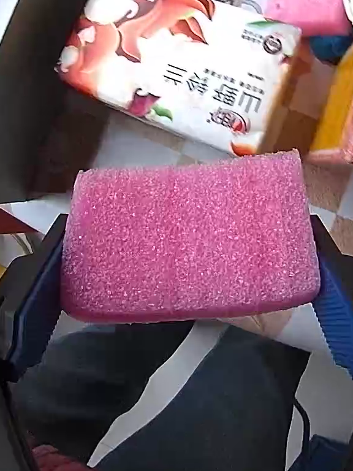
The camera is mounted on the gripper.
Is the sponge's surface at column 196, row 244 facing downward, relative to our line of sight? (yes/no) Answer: No
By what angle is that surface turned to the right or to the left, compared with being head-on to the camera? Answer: 4° left
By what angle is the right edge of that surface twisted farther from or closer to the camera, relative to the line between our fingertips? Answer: 5° closer
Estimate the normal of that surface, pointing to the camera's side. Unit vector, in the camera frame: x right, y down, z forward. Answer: x=-0.12, y=-0.28, z=-0.95
